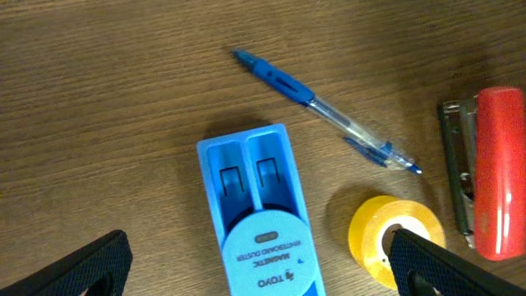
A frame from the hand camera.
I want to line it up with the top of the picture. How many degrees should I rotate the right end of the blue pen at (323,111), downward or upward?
Turn it 35° up
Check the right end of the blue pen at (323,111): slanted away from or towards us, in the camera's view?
Away
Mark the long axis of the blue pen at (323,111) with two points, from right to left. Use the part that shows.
(417,177) and (234,49)
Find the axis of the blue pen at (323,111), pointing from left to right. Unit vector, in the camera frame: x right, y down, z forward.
[0.83, 0.55, 0.09]
